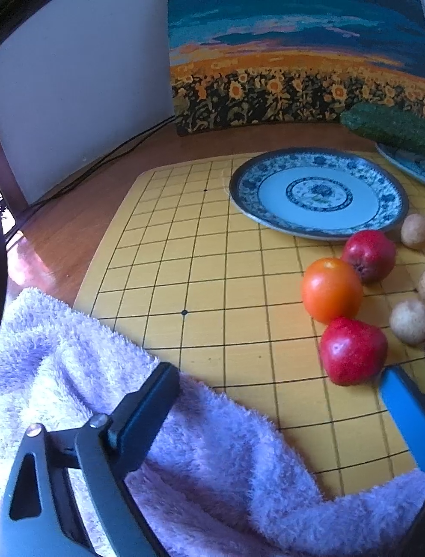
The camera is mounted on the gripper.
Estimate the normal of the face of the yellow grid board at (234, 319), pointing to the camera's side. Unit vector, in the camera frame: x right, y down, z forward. [-0.21, -0.65, -0.73]
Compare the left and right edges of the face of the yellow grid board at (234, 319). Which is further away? left
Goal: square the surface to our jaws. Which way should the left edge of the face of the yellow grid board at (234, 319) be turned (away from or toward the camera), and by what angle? turn it toward the camera by 2 deg
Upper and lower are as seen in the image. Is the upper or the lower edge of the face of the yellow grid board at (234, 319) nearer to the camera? lower
